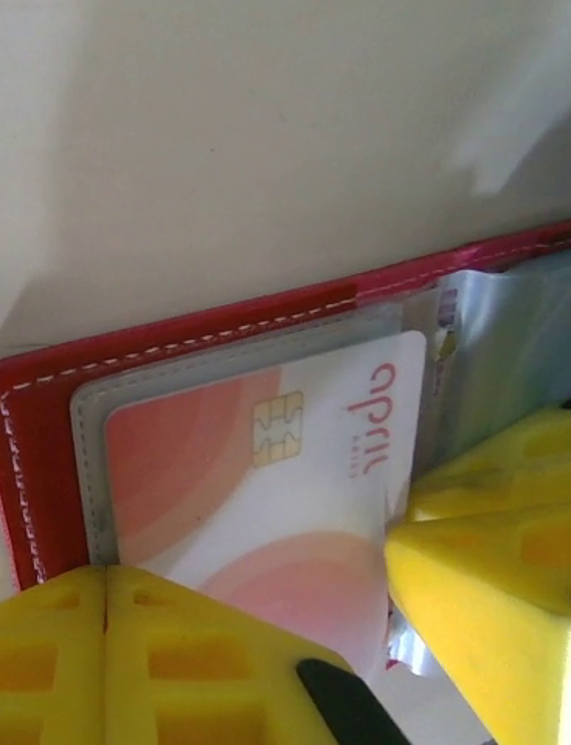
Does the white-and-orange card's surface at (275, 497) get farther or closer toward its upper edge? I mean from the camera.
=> closer
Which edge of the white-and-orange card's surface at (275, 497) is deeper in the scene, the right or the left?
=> the right edge
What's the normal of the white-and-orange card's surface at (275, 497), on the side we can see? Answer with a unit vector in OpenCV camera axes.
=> (0.58, 0.36, -0.73)
